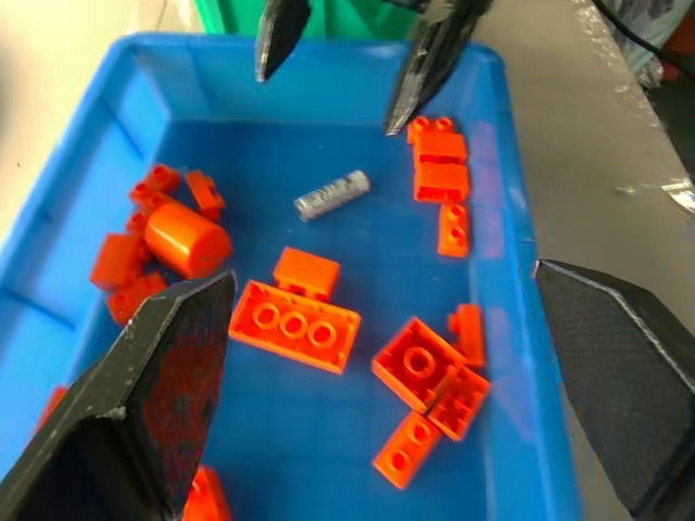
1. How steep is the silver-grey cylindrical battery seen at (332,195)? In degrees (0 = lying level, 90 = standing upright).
2 degrees.
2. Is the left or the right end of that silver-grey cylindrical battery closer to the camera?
Left.
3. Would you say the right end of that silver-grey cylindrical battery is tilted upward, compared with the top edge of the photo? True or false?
True.
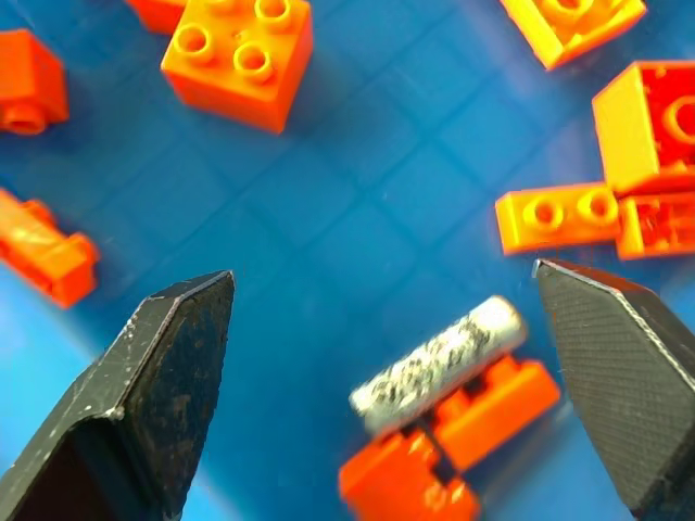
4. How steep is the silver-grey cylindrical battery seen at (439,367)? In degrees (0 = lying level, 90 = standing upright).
1 degree.
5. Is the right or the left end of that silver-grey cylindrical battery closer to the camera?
Left.
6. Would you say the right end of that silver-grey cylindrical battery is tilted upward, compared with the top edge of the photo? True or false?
True.
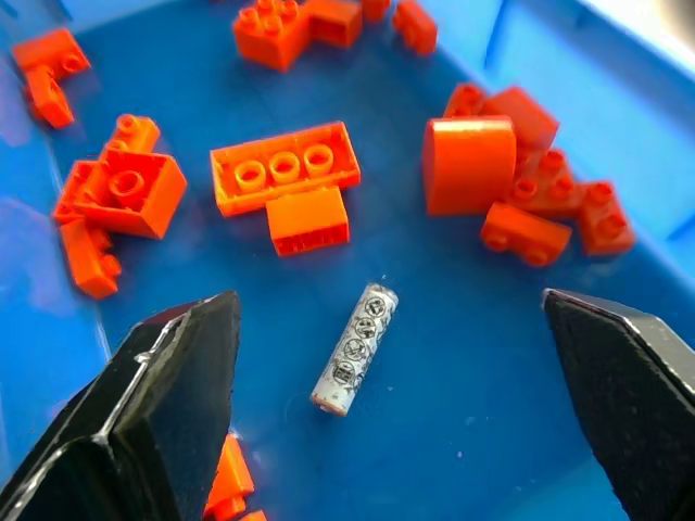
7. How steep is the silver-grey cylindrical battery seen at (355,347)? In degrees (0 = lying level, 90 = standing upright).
0 degrees.
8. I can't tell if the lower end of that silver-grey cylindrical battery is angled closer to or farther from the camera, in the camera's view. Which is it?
Closer.
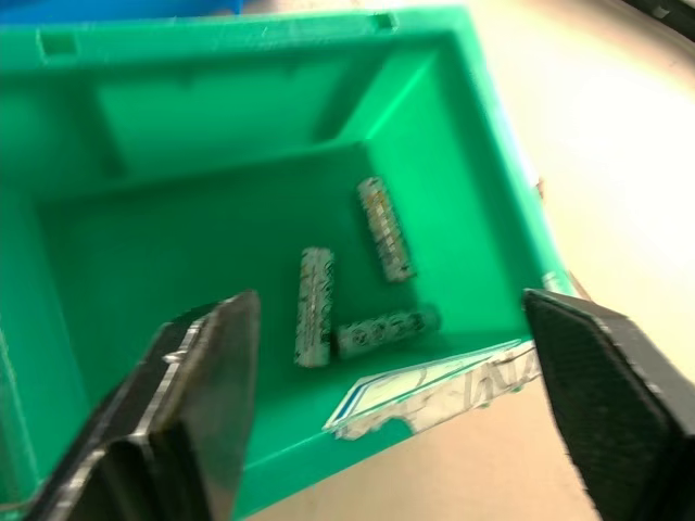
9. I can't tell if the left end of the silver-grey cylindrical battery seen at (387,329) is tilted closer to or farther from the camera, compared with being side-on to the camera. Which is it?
Closer.
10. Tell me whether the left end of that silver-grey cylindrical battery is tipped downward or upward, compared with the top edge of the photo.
Down.
